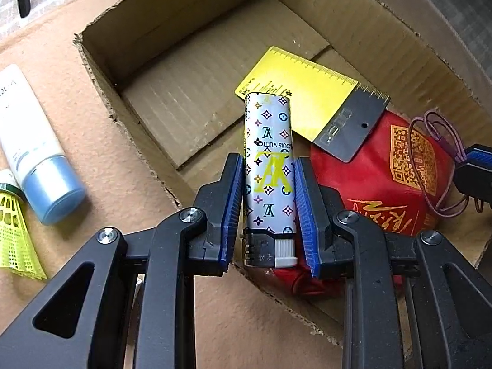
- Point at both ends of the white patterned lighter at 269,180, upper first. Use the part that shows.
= 268,90 and 269,269
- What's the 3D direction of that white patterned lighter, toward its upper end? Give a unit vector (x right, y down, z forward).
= x=0.01, y=-1.00, z=0.09
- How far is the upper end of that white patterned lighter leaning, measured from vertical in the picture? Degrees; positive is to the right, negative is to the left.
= 0
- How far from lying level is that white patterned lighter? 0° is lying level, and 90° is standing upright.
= 2°.
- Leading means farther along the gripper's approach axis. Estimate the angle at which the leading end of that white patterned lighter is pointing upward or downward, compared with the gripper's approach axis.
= 50° up.
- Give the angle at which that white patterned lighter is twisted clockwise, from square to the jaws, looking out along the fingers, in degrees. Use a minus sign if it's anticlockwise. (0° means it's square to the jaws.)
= 0
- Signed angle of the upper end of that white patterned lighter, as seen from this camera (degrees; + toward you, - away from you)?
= -7
